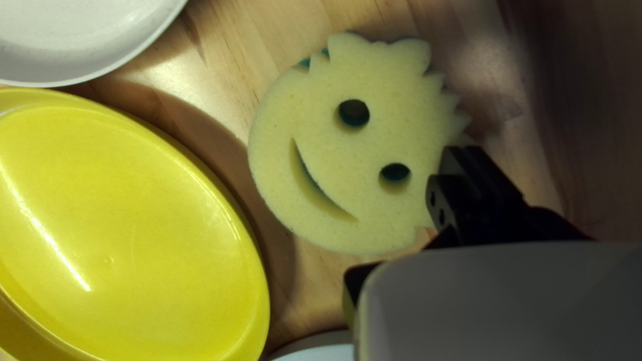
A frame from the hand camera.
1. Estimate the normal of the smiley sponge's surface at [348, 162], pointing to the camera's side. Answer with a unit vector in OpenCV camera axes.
(-0.14, 0.36, -0.92)
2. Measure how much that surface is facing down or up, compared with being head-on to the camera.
down by 18 degrees
